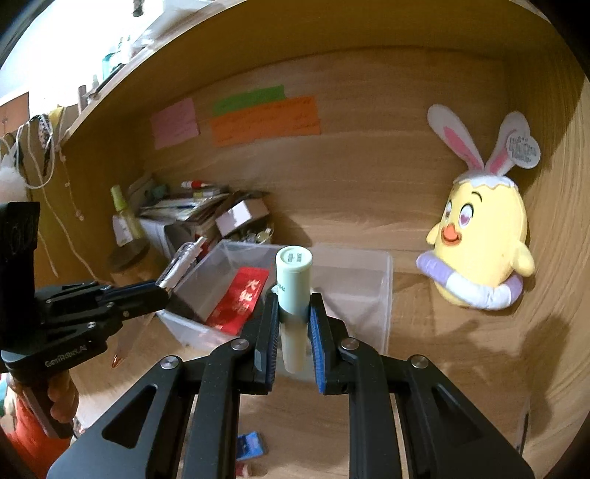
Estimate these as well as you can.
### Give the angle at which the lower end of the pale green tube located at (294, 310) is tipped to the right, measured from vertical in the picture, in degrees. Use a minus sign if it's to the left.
0

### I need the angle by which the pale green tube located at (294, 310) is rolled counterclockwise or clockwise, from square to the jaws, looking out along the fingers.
1 degree counterclockwise

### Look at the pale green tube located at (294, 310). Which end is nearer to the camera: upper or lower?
the upper end

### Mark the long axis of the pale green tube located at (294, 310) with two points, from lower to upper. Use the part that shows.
(294, 374) and (293, 245)

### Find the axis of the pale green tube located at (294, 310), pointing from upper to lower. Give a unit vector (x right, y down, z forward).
x=0.00, y=0.91, z=0.42

